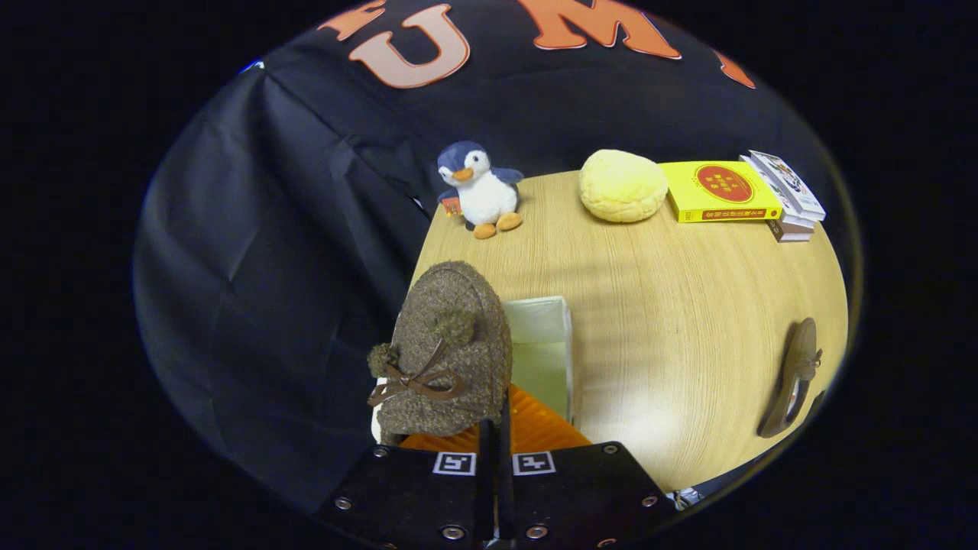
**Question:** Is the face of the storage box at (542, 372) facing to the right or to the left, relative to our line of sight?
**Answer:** left

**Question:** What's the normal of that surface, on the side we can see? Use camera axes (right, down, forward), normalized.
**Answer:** x=-0.40, y=-0.47, z=-0.79

